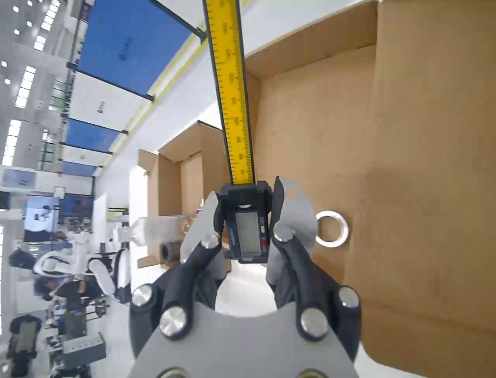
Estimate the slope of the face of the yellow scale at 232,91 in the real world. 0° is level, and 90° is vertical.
51 degrees
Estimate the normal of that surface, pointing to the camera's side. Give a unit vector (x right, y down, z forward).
(0.02, 0.44, -0.90)
